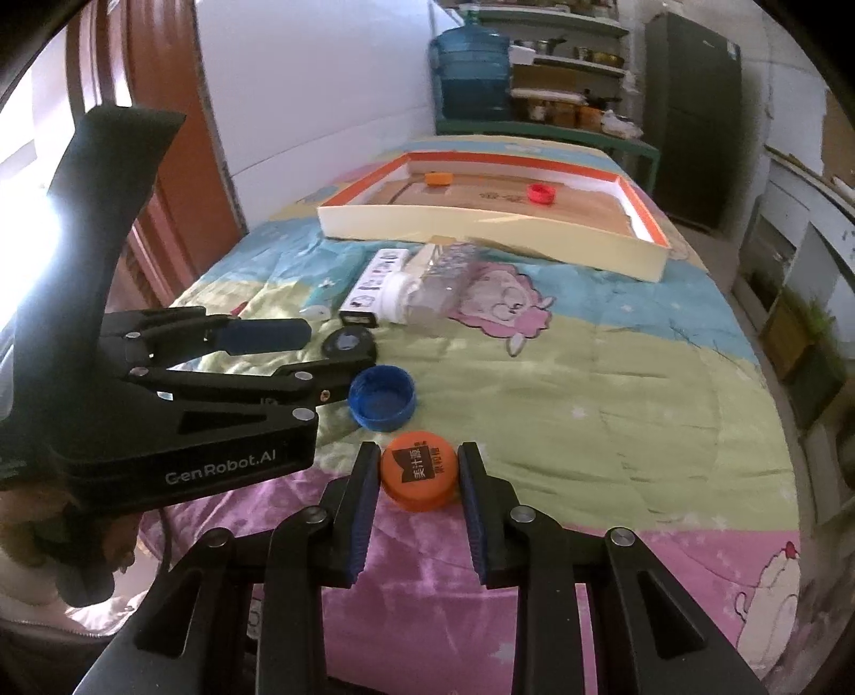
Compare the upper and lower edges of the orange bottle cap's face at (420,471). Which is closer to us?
The lower edge
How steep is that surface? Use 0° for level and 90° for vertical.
8°
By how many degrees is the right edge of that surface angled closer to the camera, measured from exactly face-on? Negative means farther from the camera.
4
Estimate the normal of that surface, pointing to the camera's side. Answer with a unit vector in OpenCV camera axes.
[-0.06, -0.61, -0.79]
